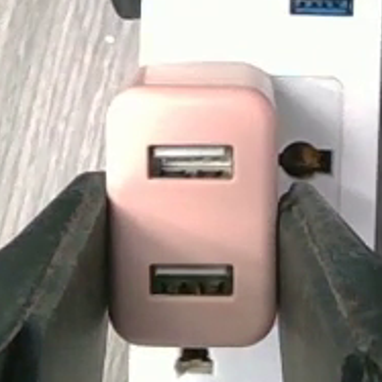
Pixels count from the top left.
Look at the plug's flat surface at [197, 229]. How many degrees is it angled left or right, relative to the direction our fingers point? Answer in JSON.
{"direction": "left", "degrees": 2}
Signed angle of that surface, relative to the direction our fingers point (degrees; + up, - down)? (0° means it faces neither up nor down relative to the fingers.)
44
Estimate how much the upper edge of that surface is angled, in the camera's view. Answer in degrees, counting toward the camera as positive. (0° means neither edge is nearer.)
15
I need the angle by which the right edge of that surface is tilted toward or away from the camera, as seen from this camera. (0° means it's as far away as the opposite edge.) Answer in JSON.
{"direction": "toward", "degrees": 2}
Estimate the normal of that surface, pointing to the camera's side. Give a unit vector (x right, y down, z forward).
[-0.03, 0.21, -0.98]
